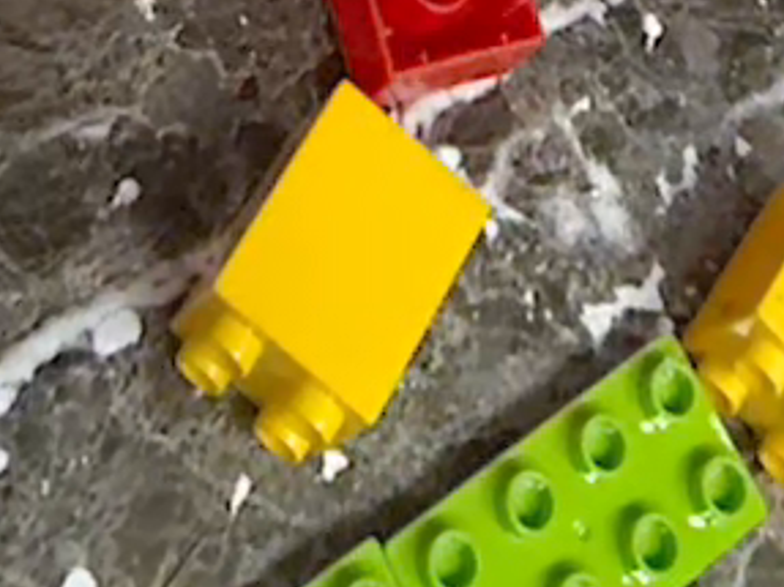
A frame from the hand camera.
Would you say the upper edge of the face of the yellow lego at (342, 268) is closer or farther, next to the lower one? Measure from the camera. Farther.
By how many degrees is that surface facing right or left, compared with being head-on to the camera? Right by 18°.
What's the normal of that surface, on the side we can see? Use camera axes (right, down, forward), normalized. x=0.32, y=-0.19, z=-0.93
